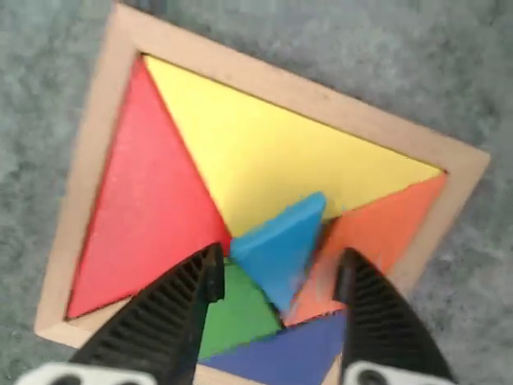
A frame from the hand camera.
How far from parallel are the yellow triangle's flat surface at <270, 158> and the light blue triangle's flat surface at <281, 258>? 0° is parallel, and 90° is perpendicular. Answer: 7 degrees
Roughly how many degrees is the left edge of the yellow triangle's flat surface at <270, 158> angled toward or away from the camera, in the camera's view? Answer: 0 degrees
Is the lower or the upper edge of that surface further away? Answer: lower
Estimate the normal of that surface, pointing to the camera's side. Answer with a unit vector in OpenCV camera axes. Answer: x=-0.03, y=0.33, z=-0.94
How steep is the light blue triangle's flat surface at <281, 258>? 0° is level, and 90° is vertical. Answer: 8 degrees
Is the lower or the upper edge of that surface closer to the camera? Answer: upper
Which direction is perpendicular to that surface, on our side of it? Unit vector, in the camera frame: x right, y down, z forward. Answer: x=0.04, y=0.43, z=-0.90
